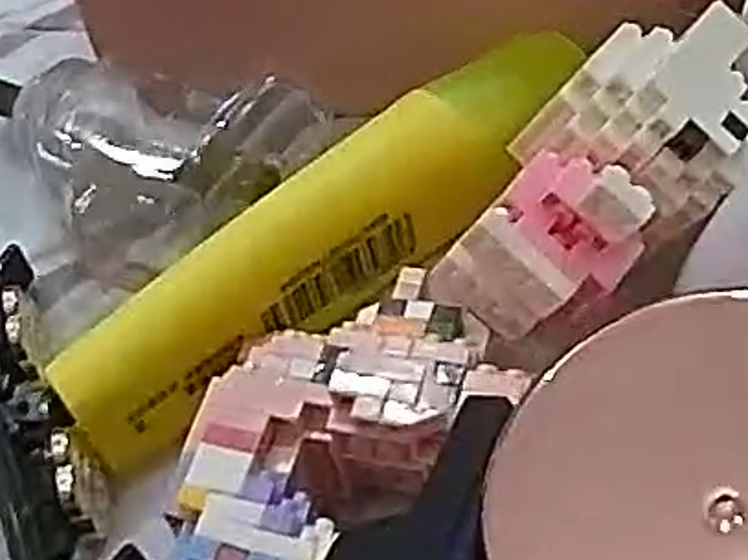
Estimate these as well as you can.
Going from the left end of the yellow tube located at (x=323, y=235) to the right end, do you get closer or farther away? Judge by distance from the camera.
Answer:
Farther away
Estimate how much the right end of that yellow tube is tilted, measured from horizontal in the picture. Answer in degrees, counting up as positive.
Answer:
36
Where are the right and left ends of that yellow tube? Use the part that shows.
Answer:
(x=593, y=48) and (x=61, y=428)
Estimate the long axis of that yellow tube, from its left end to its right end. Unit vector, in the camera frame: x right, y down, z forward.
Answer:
[0.77, -0.57, 0.28]
